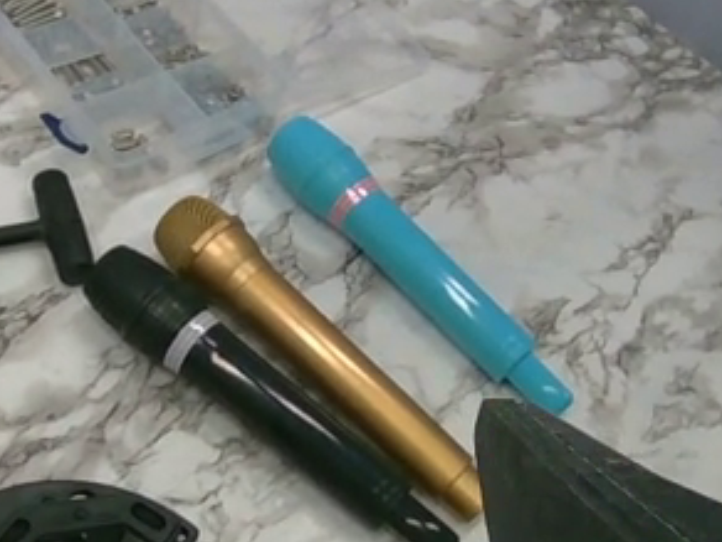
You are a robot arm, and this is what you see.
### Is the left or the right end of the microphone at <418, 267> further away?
The left end

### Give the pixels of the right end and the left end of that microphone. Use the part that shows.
<565, 409> and <277, 130>

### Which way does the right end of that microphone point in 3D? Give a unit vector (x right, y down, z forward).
x=0.69, y=0.69, z=-0.22

